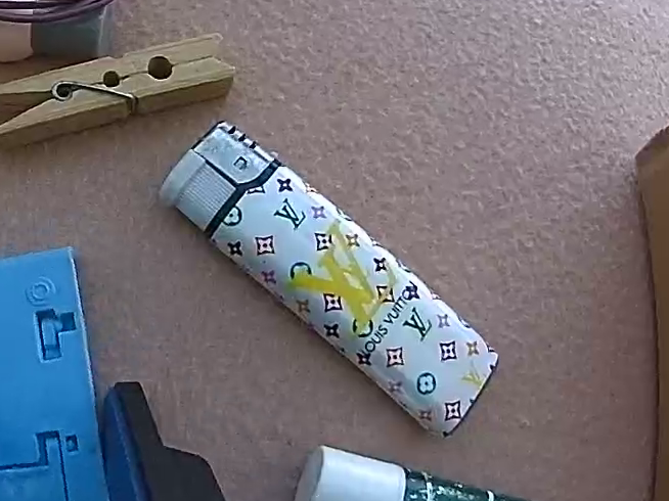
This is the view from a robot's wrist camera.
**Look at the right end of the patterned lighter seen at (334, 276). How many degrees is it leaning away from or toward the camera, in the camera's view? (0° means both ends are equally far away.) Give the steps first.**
Ends: right (474, 407); left (184, 153)
Axis, left to right (right, down, forward): [0.77, 0.63, 0.05]
Result: 4 deg away

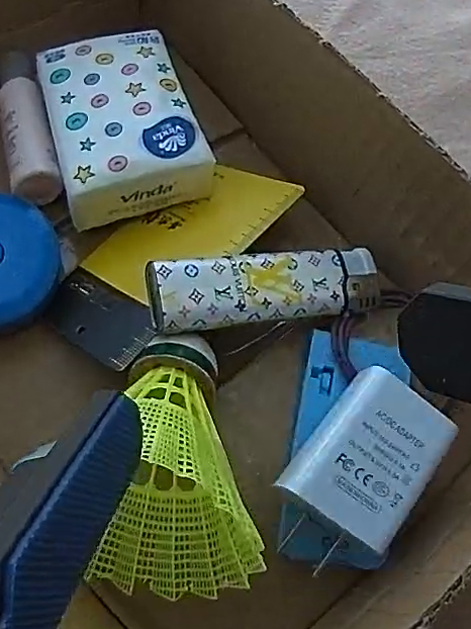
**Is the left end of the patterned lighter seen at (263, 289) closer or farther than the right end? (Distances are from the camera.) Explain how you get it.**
Ends: left (148, 303); right (378, 273)
Axis, right to left (right, down, forward): [-0.90, 0.13, -0.41]
Result: Closer

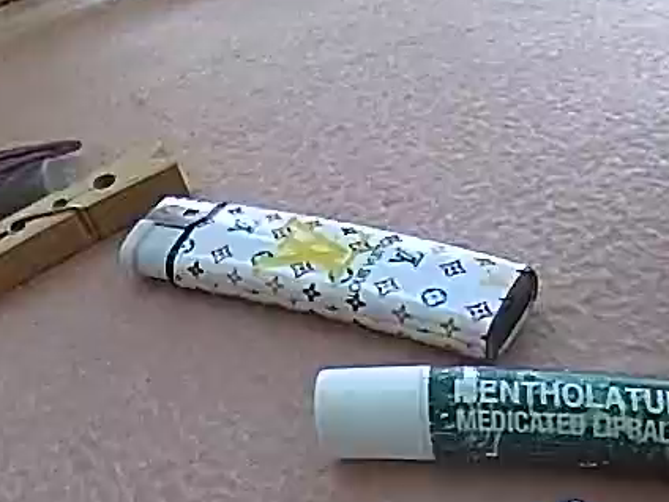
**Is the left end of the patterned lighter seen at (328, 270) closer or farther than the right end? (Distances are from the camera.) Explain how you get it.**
Ends: left (123, 232); right (529, 328)
Axis, right to left (right, down, forward): [-0.85, -0.18, 0.50]
Result: Farther

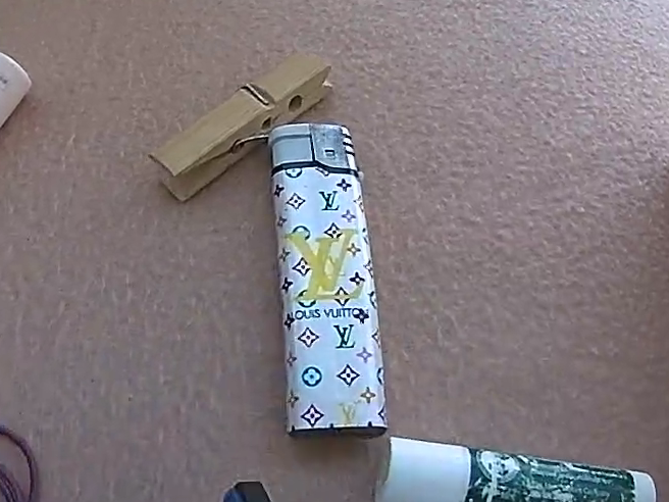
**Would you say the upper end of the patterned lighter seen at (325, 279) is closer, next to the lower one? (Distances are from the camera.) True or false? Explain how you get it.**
Ends: upper (304, 122); lower (335, 438)
Axis, lower to upper (right, down, forward): [-0.10, -0.89, 0.45]
Result: False

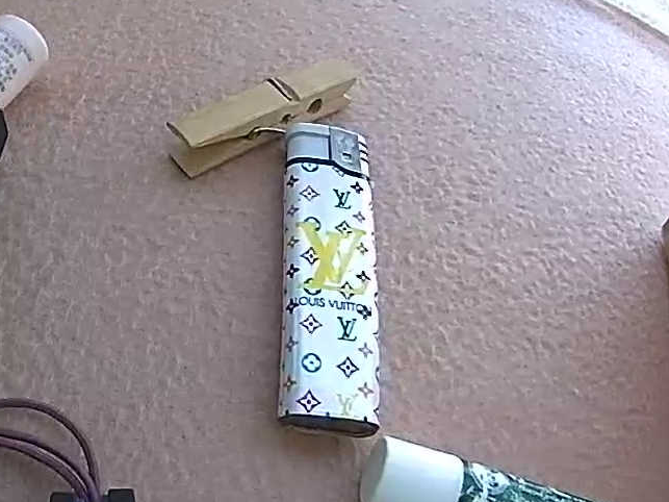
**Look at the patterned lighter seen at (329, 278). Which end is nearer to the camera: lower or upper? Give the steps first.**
Ends: lower (328, 435); upper (321, 122)
Axis, upper to lower (right, down, forward): [0.02, 0.85, -0.53]
Result: Lower

